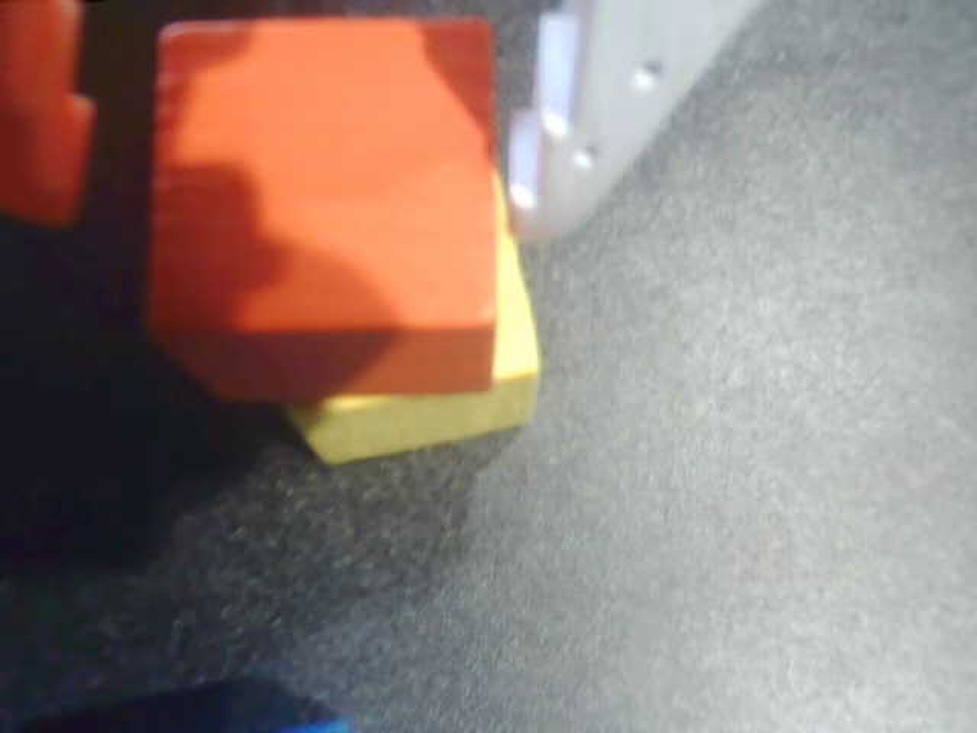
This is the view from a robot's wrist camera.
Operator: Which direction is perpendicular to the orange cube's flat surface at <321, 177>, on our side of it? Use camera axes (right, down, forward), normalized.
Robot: (0.03, -0.18, -0.98)
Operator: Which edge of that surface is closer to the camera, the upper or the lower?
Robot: The lower edge
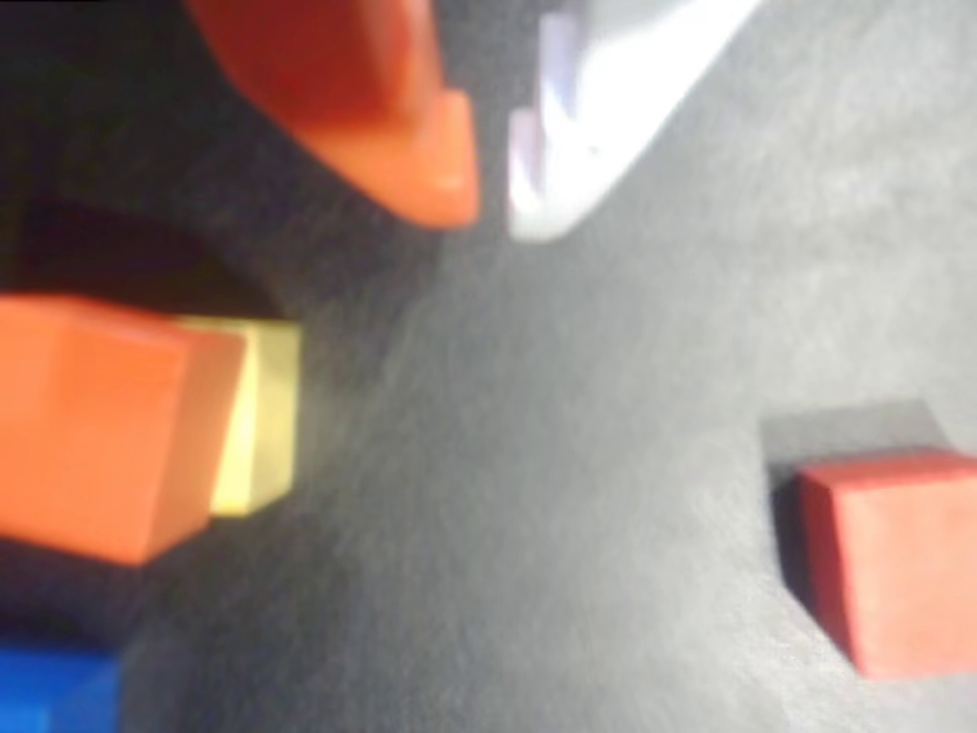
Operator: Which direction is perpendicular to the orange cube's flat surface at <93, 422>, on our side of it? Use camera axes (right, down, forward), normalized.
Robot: (-0.03, -0.04, -1.00)
